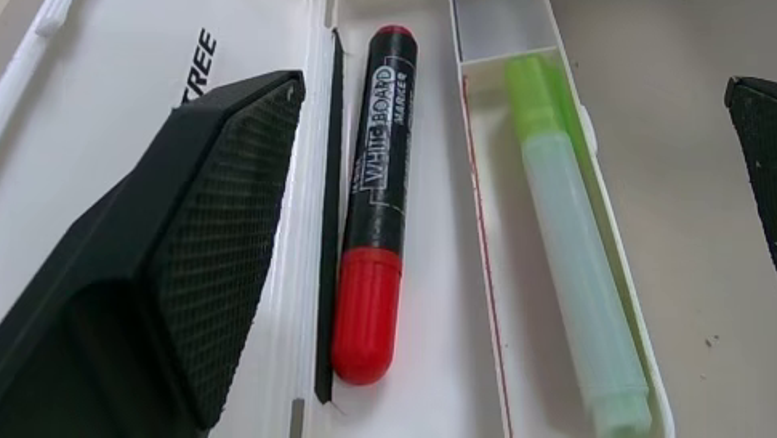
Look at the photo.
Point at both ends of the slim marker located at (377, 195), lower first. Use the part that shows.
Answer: (360, 384) and (393, 25)
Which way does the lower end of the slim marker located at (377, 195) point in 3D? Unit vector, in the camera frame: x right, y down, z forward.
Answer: x=-0.06, y=0.89, z=-0.45
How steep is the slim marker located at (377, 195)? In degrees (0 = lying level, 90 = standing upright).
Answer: 2 deg
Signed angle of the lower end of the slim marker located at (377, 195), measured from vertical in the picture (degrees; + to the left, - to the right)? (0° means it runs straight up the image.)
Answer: 5
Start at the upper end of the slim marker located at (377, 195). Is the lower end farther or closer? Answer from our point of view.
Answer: closer
